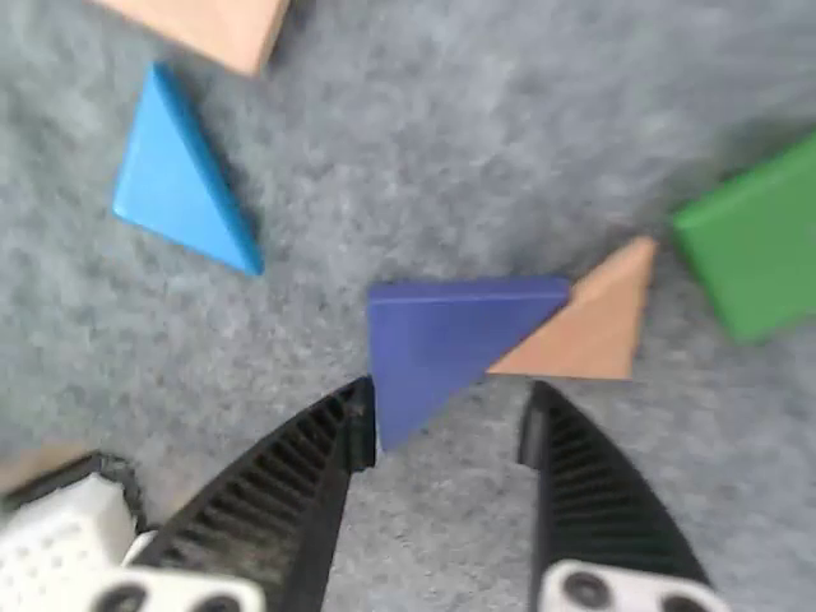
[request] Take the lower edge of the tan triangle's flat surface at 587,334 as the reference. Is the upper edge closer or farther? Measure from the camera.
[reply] Closer.
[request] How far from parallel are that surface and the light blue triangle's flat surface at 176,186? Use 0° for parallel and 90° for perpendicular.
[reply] 1°.
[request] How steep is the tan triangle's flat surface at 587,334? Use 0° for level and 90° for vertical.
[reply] 1°.
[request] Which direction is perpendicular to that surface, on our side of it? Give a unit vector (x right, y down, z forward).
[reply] [-0.03, 0.44, -0.90]
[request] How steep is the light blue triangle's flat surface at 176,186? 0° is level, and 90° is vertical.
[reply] 2°.
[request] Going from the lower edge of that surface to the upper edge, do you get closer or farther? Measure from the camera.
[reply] Closer.
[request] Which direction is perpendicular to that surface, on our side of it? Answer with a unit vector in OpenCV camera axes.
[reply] [-0.05, 0.43, -0.90]
